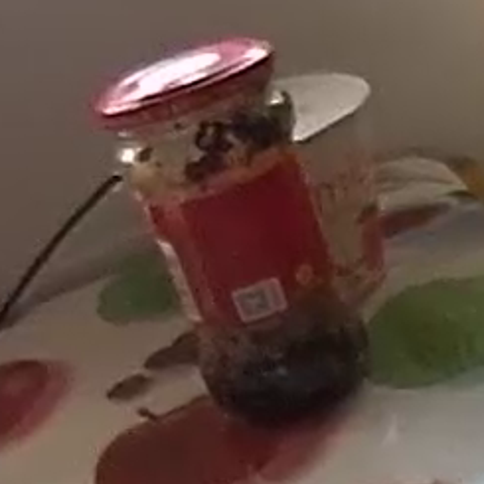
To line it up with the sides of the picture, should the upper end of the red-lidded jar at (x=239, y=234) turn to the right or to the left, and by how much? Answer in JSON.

{"turn": "right", "degrees": 20}

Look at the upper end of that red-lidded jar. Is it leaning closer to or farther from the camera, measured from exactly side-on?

closer

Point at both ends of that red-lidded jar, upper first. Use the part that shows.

(x=173, y=54) and (x=306, y=416)

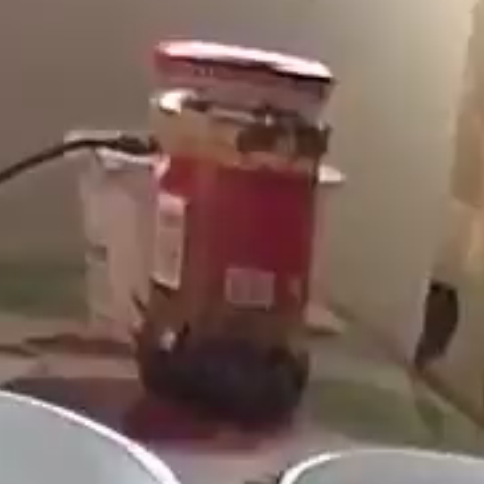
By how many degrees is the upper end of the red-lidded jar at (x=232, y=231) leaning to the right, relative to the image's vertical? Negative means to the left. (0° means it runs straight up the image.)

6

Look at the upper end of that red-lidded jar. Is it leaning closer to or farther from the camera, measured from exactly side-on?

closer

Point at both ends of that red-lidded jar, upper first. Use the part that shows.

(x=247, y=46) and (x=211, y=417)

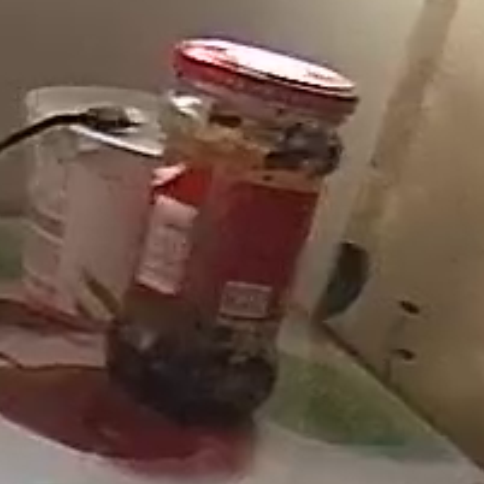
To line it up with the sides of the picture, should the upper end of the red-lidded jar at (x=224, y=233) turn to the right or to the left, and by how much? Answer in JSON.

{"turn": "left", "degrees": 14}

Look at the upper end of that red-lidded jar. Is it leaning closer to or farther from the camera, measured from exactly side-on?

closer

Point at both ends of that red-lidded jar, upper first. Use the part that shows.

(x=270, y=50) and (x=178, y=418)

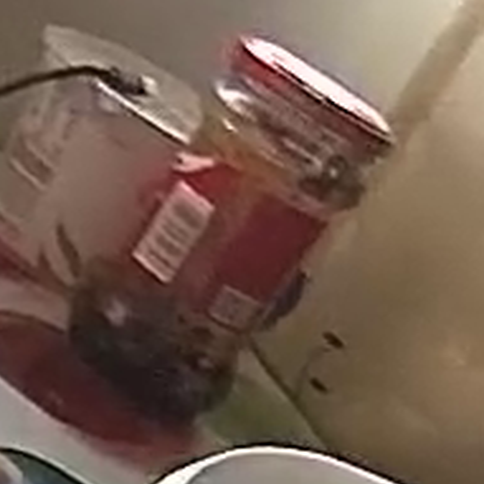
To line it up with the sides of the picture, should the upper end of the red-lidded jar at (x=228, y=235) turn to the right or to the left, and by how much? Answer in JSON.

{"turn": "left", "degrees": 33}

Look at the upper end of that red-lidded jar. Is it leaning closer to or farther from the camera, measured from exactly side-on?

closer

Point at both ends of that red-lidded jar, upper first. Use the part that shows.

(x=331, y=78) and (x=123, y=393)

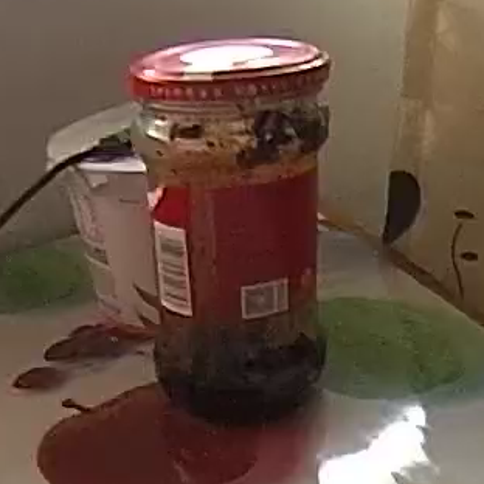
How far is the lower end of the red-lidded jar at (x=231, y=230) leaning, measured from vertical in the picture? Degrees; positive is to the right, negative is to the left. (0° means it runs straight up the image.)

1

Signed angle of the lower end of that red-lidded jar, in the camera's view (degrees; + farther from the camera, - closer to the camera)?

21

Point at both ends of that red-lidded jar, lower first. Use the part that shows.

(x=237, y=422) and (x=232, y=40)

